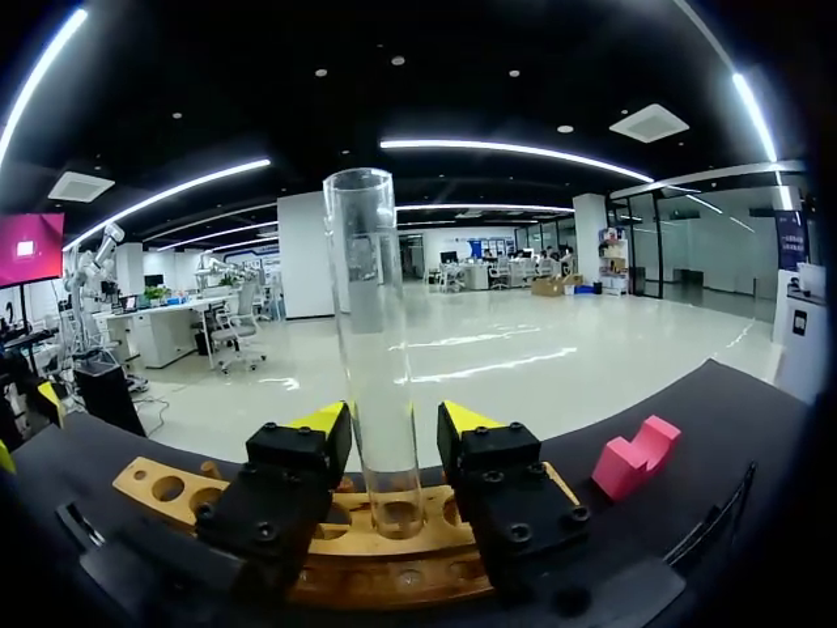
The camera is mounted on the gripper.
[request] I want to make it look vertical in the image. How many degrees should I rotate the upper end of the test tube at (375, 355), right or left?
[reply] Turn it 7° right
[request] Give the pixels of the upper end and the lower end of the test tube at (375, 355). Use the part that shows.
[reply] (359, 168) and (401, 538)
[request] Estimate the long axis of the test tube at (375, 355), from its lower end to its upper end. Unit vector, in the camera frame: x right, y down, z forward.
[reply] (-0.10, -0.99, -0.03)
